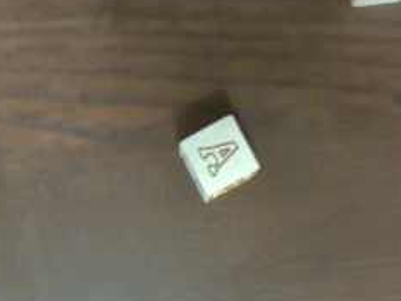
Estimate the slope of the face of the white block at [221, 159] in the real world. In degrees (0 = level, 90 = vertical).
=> 0°.
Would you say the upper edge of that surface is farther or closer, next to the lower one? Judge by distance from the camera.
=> Farther.
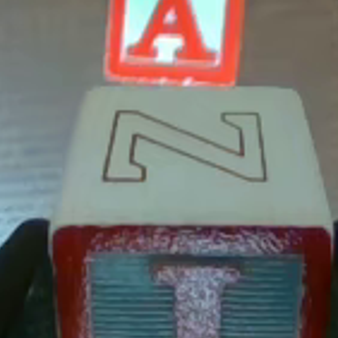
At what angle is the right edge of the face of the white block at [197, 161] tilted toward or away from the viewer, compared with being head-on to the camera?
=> Away by 4°.
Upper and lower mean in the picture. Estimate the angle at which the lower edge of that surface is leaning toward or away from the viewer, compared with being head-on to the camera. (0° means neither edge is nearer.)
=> Toward by 56°.
